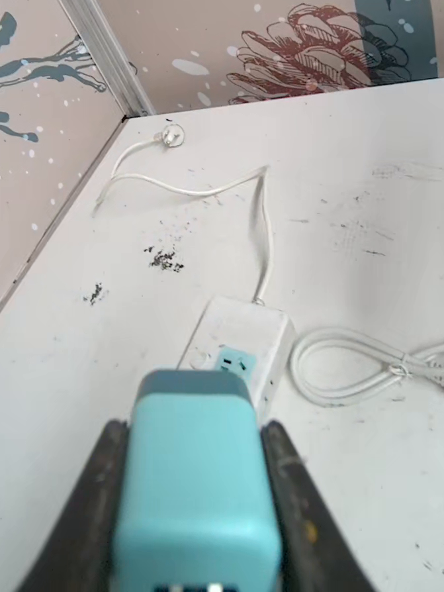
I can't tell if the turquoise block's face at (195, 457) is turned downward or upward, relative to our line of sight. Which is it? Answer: Upward.
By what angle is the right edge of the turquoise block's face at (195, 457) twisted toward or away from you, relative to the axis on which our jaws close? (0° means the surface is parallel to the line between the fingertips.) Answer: 0°.
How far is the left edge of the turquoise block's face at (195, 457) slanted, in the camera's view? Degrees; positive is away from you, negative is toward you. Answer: -1
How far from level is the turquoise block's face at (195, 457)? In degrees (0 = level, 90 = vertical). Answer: 39°.
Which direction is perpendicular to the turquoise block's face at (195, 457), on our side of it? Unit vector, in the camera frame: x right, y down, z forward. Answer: [0.02, -0.94, -0.35]
